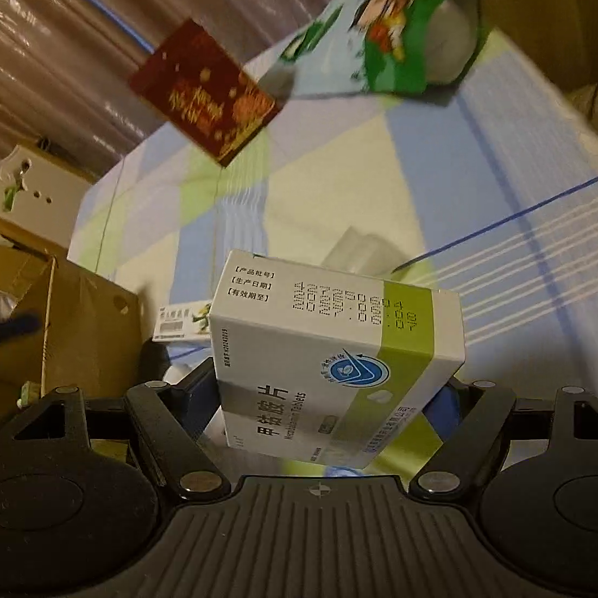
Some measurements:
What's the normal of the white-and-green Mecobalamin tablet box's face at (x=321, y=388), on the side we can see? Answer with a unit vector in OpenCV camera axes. x=-0.18, y=0.73, z=-0.66
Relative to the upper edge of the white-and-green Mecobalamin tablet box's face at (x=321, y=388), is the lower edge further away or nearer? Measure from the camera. Further away.
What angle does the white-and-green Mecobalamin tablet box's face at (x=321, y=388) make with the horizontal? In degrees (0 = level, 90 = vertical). 70 deg.
